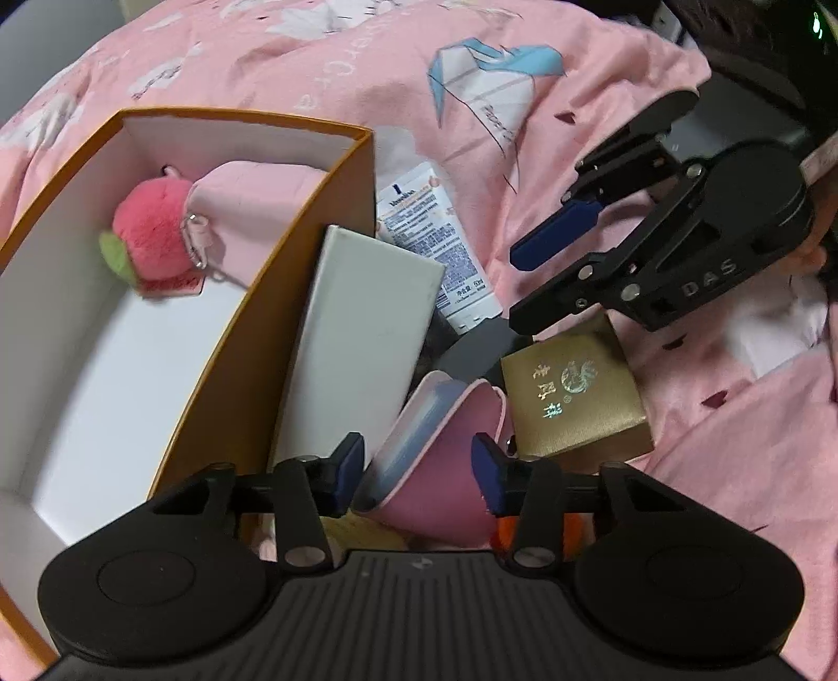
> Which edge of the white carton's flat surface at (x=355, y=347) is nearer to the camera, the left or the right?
Left
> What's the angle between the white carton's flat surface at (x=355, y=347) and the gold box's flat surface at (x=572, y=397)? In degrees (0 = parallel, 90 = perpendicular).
71°
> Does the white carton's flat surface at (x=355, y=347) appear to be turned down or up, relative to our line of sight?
Down
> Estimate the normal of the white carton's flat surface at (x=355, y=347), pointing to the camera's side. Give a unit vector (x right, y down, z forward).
[0.41, 0.19, -0.89]
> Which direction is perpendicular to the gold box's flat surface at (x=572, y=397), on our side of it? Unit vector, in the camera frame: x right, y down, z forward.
[-0.54, -0.45, -0.71]
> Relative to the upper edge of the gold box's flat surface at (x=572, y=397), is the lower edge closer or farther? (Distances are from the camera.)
Closer
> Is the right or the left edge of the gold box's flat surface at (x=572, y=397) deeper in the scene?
Left
